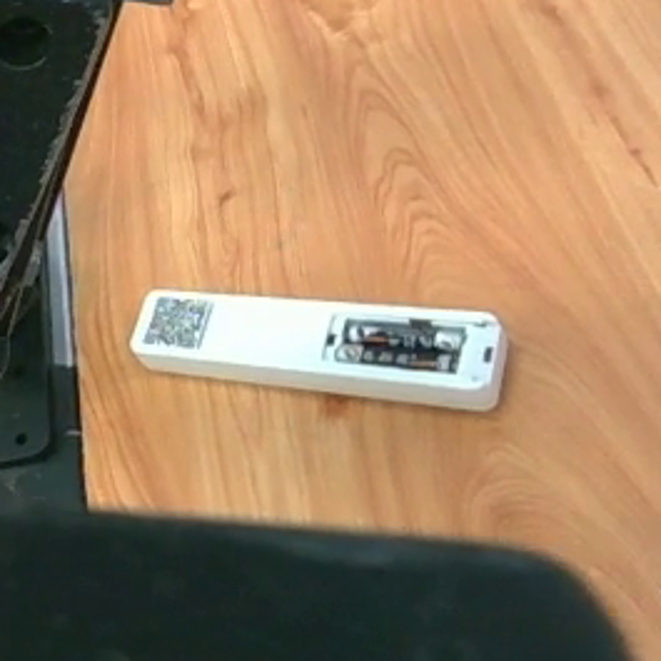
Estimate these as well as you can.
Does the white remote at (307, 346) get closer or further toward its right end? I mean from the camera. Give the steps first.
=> Ends: right (504, 369); left (134, 325)
Axis, left to right (right, down, forward): [0.94, 0.09, -0.33]
Result: closer
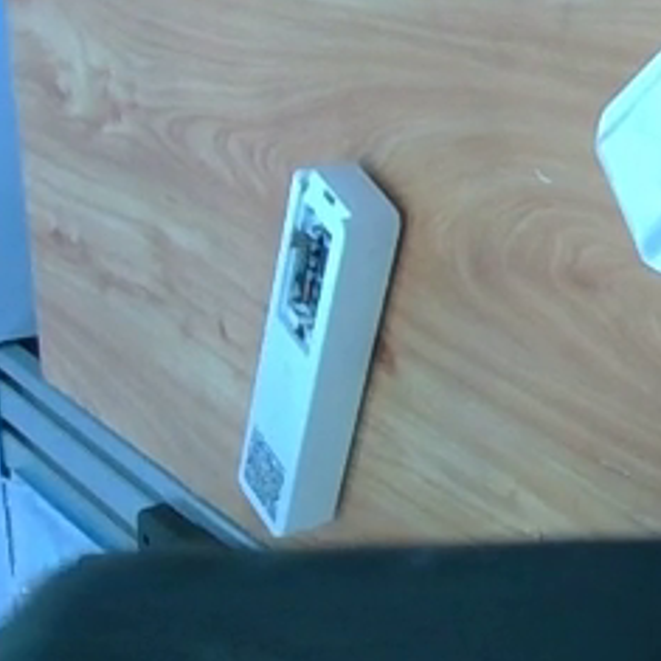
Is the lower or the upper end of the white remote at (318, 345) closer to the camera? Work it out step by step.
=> Ends: upper (354, 164); lower (280, 535)
Axis, lower to upper (right, down, forward): [0.11, -0.76, -0.64]
Result: upper
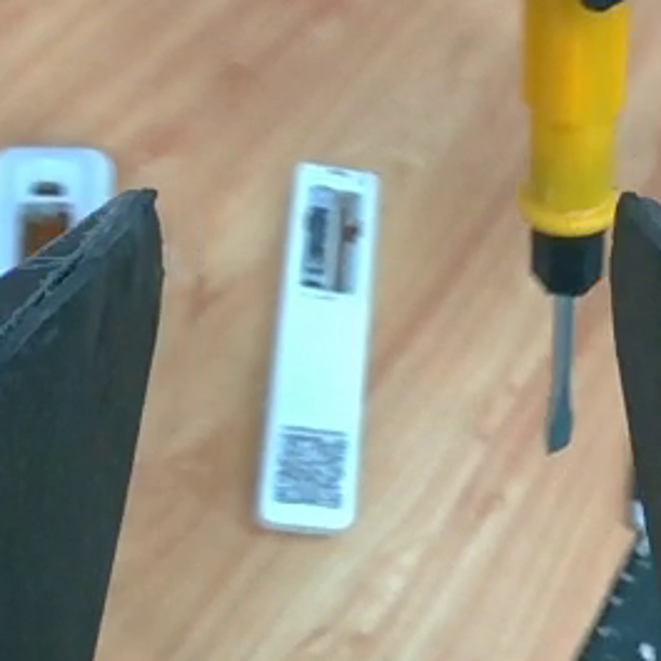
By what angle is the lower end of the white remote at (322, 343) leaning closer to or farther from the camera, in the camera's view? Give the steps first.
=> Ends: lower (298, 533); upper (343, 165)
Axis, upper to lower (right, down, forward): [-0.11, 0.94, -0.32]
Result: 19 deg closer
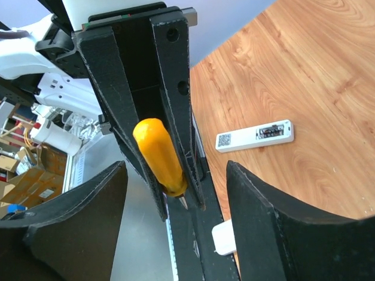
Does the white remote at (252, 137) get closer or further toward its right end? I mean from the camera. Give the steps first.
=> Ends: right (293, 130); left (215, 144)
Axis, left to right (right, down, forward): [0.78, -0.17, -0.60]
Result: closer
